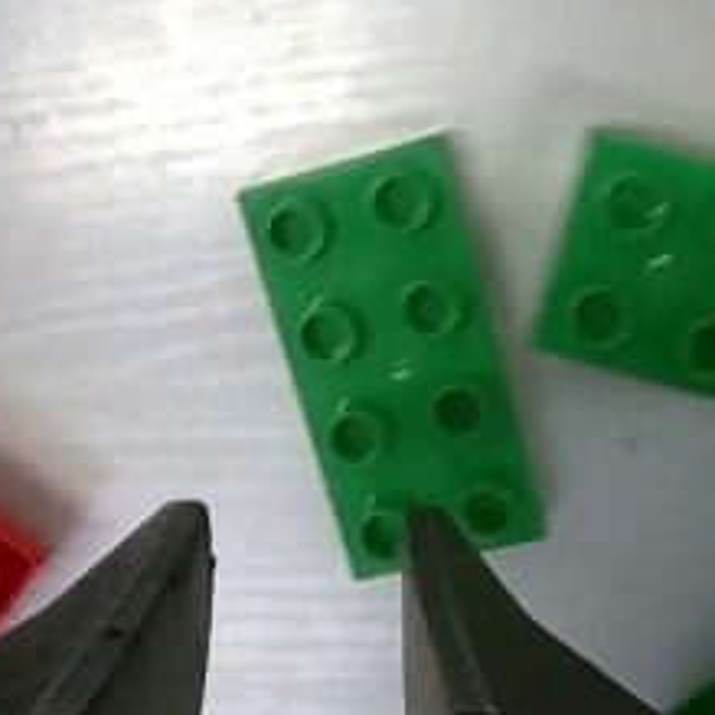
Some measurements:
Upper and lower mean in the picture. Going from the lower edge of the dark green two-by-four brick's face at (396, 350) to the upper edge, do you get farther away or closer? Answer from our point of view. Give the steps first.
Normal (right, down, forward): x=-0.10, y=0.19, z=-0.98
Result: Closer.
